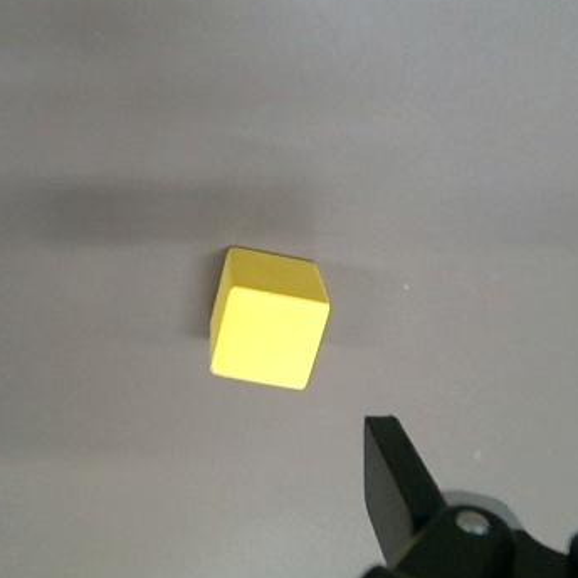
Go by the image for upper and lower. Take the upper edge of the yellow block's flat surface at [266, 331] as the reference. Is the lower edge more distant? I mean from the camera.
Yes.
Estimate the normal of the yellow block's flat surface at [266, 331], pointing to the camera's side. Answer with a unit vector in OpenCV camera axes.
(0.05, 0.41, -0.91)
